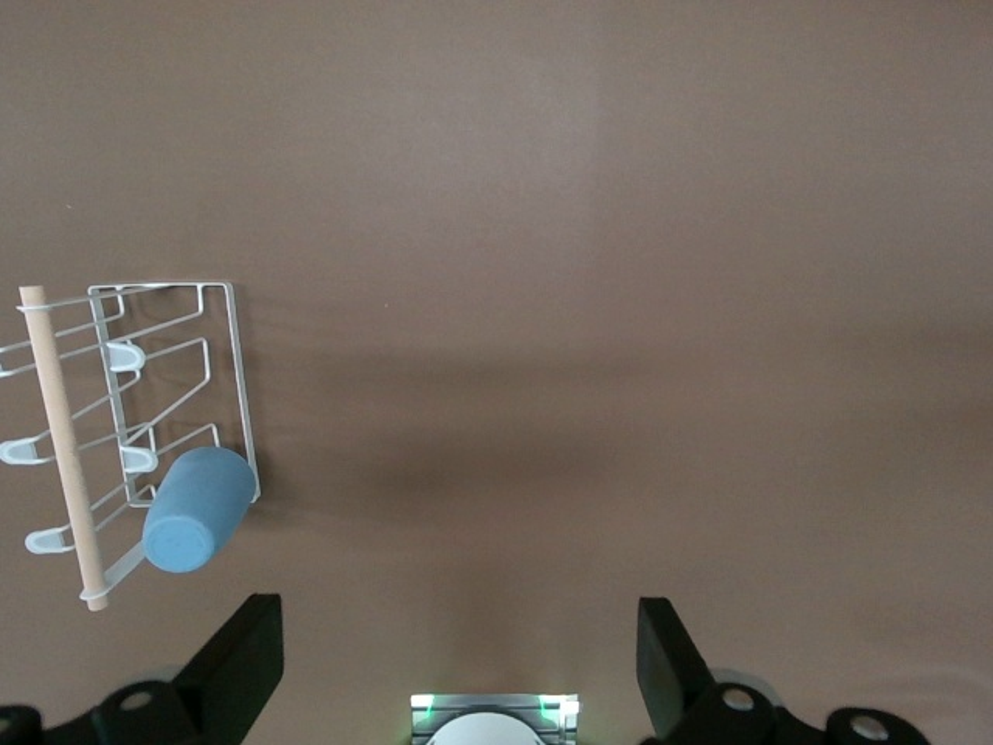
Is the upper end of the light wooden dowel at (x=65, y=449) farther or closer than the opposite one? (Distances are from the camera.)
closer

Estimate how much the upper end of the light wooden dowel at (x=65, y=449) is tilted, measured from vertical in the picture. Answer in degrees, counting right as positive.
-12

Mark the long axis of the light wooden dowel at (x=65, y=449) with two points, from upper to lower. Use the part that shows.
(x=31, y=286) and (x=99, y=609)

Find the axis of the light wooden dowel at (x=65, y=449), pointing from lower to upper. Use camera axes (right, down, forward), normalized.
(-0.02, -0.97, -0.24)

